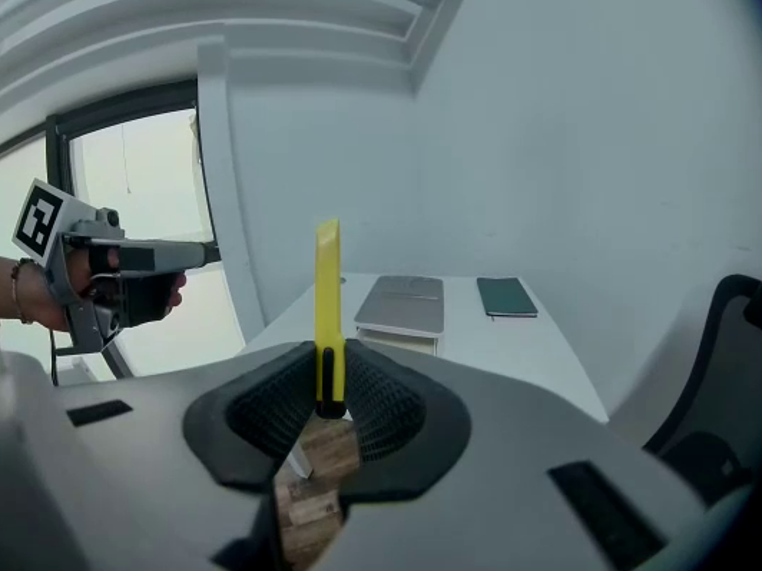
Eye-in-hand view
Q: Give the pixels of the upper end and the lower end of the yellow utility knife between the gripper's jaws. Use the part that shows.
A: column 328, row 219 and column 330, row 418
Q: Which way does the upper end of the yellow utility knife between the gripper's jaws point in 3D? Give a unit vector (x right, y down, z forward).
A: [-0.07, -0.99, 0.12]
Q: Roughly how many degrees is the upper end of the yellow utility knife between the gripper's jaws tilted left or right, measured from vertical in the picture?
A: Left by 1 deg.
